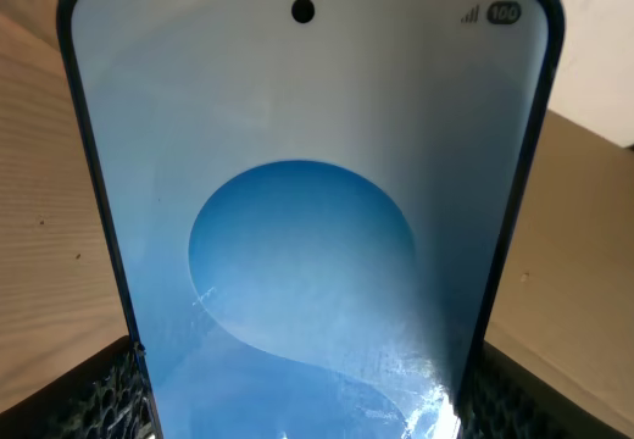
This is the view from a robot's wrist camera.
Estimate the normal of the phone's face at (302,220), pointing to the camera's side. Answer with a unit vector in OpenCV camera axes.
(-0.04, 0.42, -0.91)
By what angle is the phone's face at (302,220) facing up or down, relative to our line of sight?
25 degrees down
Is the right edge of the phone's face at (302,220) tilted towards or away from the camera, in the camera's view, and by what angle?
4 degrees towards
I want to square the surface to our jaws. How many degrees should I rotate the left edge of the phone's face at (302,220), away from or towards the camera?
Turn it 3 degrees towards the camera
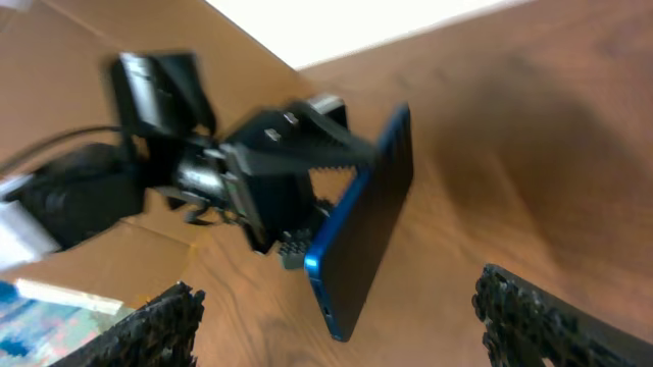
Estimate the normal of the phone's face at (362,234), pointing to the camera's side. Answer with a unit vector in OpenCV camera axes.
(0.87, 0.11, -0.48)
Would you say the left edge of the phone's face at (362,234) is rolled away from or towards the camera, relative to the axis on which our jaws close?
Towards
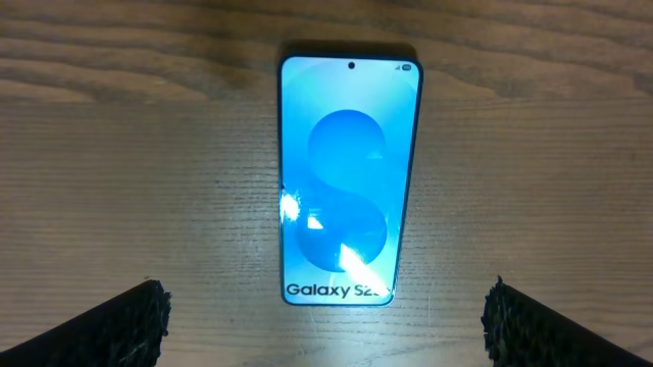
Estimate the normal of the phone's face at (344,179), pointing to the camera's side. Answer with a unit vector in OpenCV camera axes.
(0.03, 0.35, -0.94)
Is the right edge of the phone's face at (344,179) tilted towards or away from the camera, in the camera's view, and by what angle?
5 degrees away
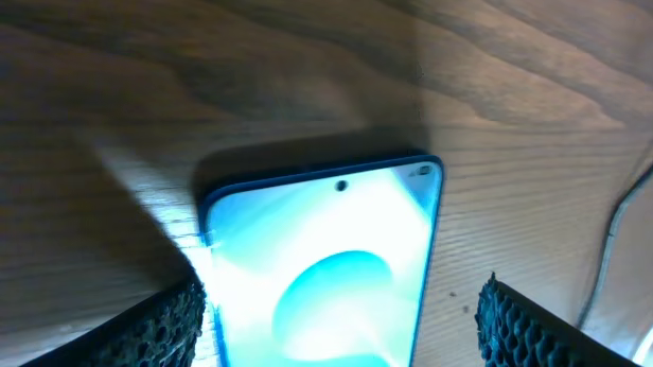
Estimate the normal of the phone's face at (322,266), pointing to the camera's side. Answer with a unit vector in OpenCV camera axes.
(0.40, 0.40, -0.82)
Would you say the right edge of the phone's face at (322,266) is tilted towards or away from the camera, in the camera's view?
Away
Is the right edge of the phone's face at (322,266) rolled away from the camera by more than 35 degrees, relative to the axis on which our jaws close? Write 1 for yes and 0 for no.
0
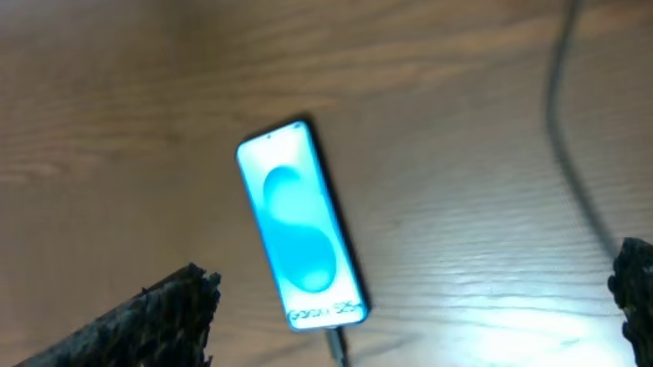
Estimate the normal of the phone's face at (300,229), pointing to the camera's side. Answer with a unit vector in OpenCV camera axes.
(-0.52, 0.19, -0.83)
